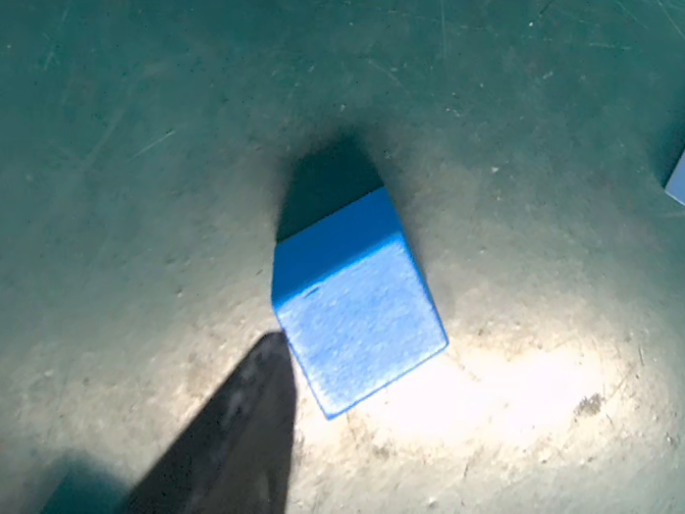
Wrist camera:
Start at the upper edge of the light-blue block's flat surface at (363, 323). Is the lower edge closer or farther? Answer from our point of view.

Farther.

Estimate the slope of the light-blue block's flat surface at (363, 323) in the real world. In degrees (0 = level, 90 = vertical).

1°.

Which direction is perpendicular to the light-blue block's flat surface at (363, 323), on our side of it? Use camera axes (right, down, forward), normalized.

[0.06, 0.40, -0.91]

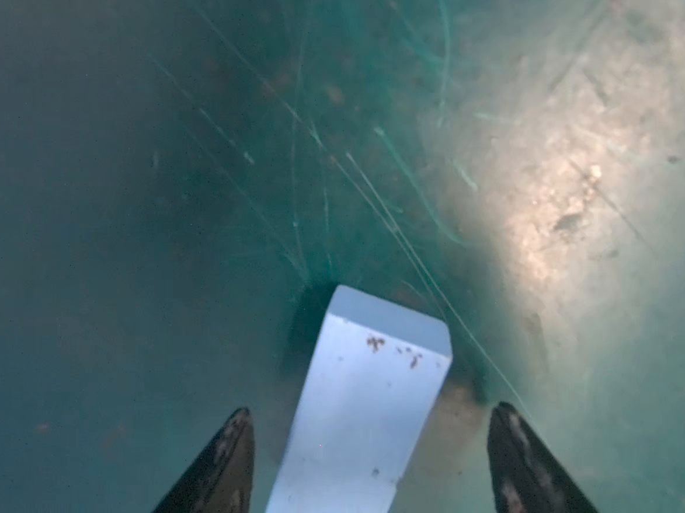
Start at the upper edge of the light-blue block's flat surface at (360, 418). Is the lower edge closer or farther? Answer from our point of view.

Farther.

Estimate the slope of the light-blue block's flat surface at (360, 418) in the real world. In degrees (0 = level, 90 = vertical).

1°.

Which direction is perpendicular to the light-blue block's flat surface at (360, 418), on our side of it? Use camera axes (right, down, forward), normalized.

[-0.15, 0.38, -0.91]

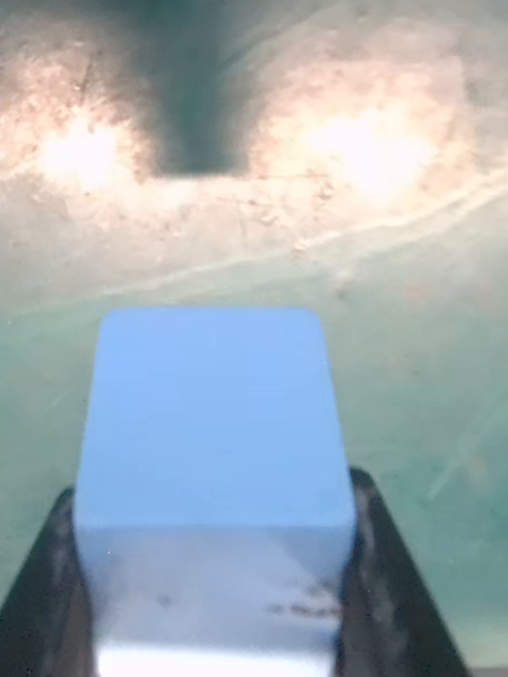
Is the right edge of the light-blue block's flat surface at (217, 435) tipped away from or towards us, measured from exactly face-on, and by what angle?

4° away.

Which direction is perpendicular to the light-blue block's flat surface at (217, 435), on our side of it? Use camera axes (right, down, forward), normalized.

[0.09, -0.67, -0.74]

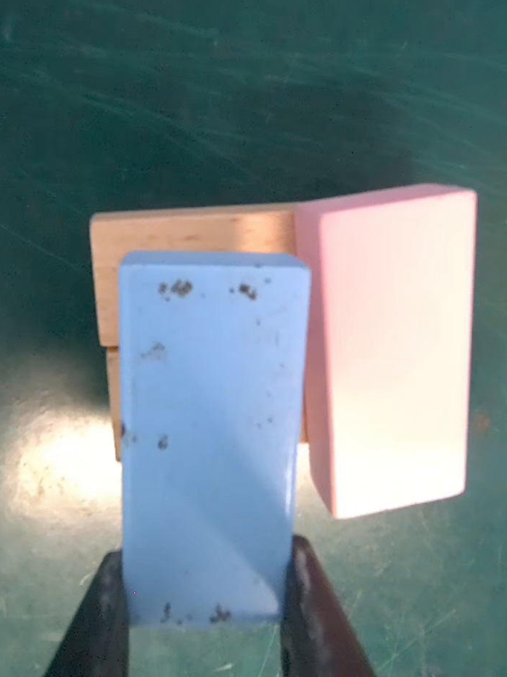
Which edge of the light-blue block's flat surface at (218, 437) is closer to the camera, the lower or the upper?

Upper.

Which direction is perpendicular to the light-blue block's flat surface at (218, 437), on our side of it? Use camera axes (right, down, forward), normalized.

[0.12, 0.27, -0.95]

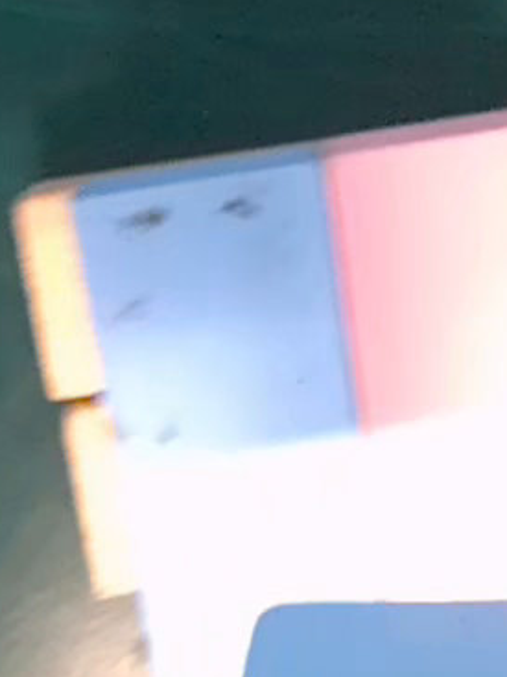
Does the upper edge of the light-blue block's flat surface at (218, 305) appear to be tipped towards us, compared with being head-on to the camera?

Yes.

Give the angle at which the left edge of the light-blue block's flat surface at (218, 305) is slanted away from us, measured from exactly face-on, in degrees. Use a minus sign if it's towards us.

1

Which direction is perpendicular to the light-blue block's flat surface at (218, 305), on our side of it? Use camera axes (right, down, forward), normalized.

[0.01, 0.28, -0.96]

